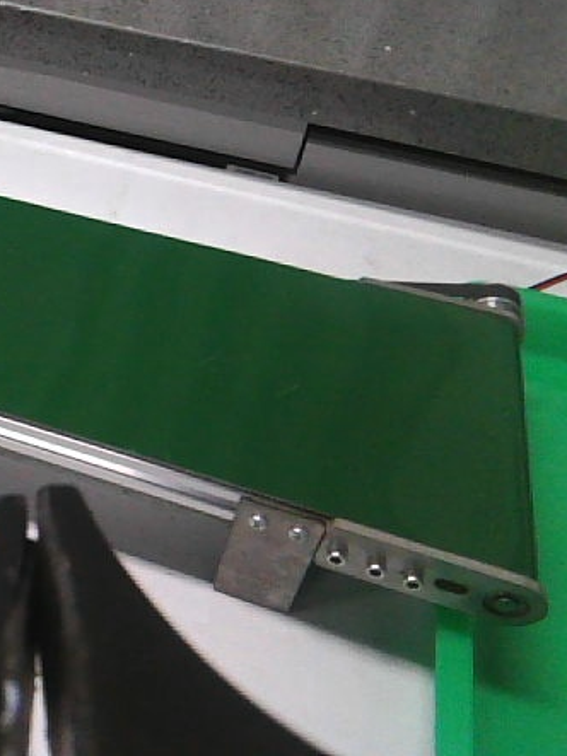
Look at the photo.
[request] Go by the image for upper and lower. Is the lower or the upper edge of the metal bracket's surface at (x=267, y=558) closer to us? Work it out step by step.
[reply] Normal (right, down, forward): x=-0.14, y=0.68, z=-0.72
Result: the upper edge
